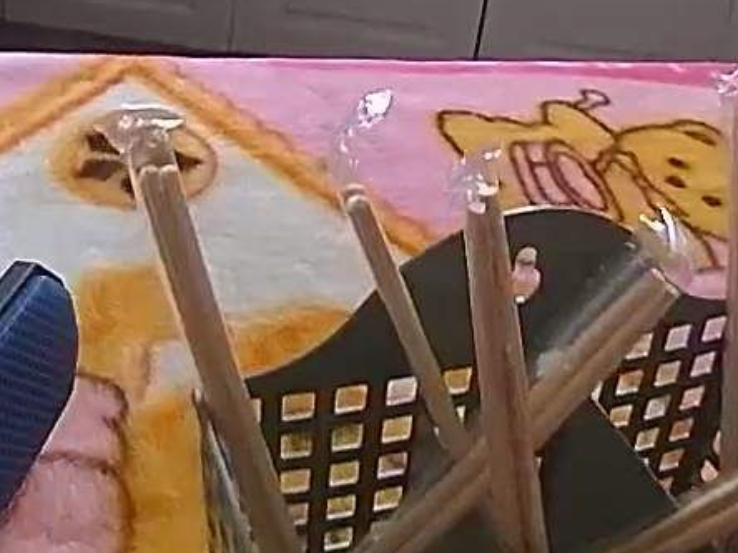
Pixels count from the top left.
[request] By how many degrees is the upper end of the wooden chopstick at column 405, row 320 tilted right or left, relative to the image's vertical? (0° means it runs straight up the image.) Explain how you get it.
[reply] Ends: upper column 351, row 186; lower column 461, row 452
Result: 22 degrees left
